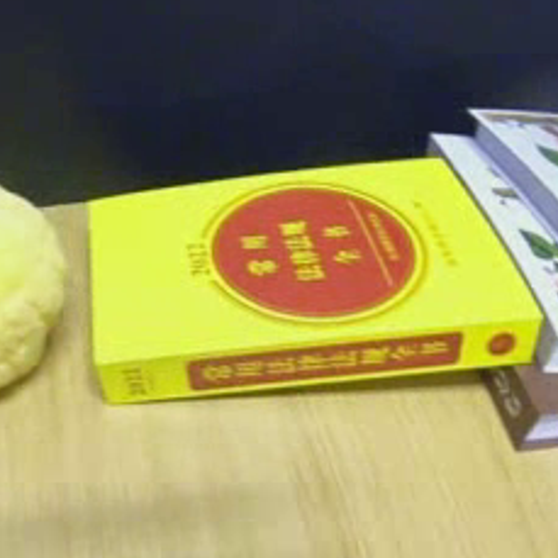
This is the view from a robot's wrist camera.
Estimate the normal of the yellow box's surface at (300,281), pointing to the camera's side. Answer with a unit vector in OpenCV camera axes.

[-0.05, -0.74, -0.67]

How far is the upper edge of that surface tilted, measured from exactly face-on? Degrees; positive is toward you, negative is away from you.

-48

